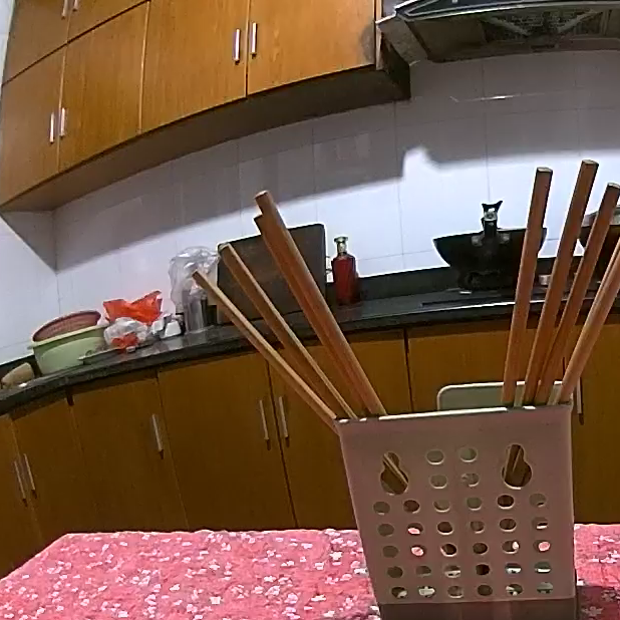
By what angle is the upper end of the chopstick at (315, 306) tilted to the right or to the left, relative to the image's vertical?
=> 29 degrees to the left
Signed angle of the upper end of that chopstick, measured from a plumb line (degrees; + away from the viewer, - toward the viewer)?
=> -12
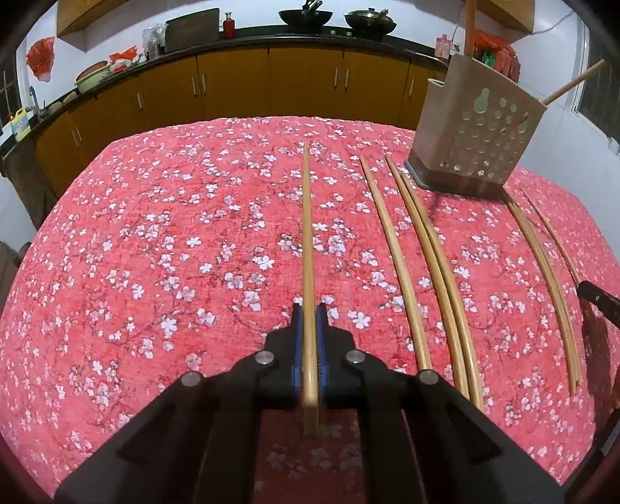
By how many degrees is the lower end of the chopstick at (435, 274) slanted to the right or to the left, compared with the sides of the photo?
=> 17 degrees to the right
